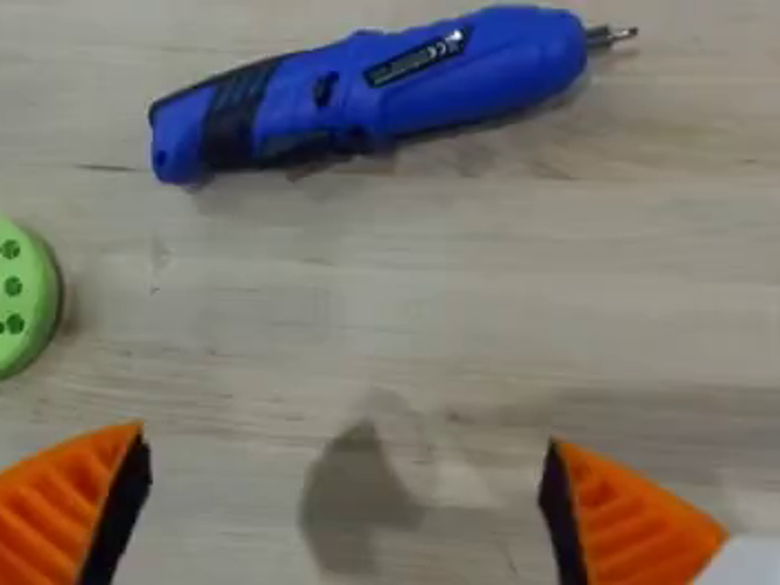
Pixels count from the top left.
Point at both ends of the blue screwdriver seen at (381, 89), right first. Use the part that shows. (637, 33) and (146, 141)
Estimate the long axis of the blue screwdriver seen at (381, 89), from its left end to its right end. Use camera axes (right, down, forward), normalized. [0.98, -0.16, -0.10]
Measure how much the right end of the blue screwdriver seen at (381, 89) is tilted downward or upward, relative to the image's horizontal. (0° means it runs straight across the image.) upward by 13 deg
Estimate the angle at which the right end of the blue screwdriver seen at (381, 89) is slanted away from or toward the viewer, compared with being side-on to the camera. toward the viewer by 4 deg
